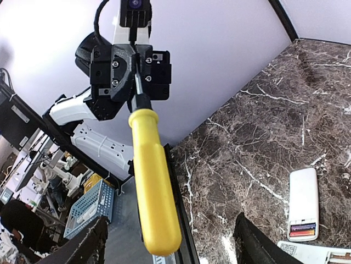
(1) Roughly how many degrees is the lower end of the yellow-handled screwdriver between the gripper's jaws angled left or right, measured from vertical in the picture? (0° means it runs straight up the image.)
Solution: right by 8°
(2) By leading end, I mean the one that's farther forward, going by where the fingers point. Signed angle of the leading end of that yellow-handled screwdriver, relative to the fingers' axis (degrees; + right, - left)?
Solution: -12
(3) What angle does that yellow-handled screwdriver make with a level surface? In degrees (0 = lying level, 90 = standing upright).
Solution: 20°
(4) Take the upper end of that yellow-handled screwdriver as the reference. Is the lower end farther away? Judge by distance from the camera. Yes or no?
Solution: no
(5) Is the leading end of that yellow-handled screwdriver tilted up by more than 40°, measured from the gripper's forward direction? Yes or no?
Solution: no
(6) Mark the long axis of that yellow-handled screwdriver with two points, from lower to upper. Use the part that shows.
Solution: column 165, row 255 and column 137, row 66
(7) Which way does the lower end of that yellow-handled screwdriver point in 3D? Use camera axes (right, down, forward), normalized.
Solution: x=0.20, y=0.77, z=-0.60
